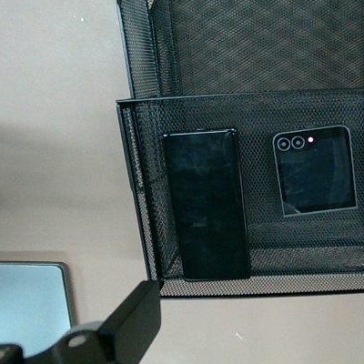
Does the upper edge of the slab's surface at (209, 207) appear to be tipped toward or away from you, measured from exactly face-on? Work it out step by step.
Normal (right, down, forward): x=-0.28, y=0.30, z=-0.91
Result: toward
